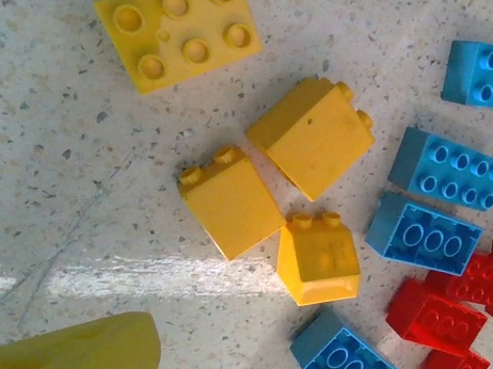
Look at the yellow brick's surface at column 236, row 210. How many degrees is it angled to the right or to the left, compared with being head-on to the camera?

To the right by 14°

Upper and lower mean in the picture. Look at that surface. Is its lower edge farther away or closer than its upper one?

Farther away

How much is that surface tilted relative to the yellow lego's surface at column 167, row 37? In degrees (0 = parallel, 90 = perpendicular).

1°

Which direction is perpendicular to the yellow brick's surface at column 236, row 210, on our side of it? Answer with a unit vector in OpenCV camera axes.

[0.24, 0.31, -0.92]

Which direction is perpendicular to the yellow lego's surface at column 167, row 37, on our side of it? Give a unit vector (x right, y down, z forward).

[0.26, 0.31, -0.91]

